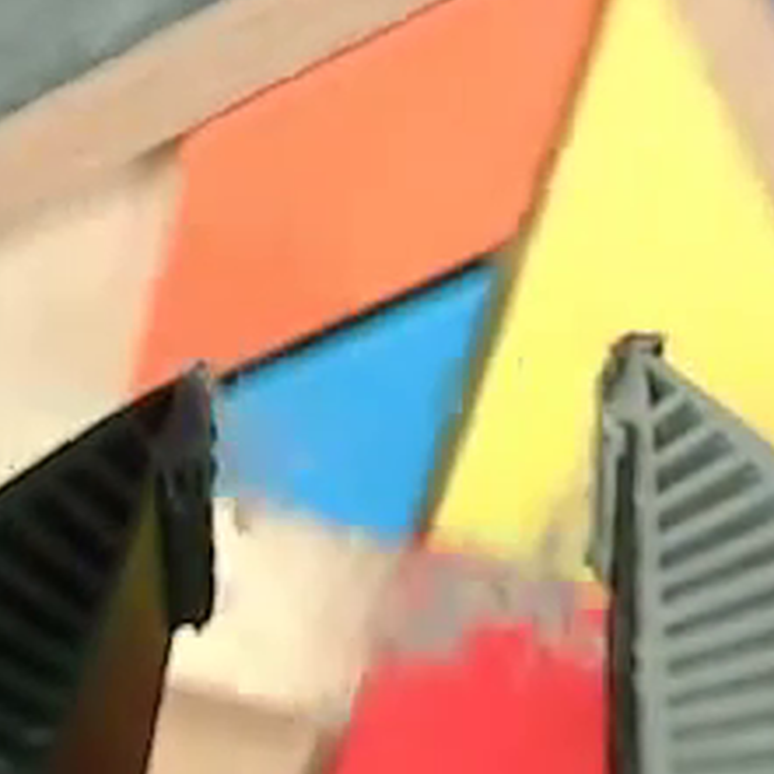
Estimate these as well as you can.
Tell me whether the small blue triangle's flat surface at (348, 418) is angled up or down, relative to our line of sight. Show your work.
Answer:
Normal (right, down, forward): x=-0.08, y=0.42, z=-0.90
Result: down
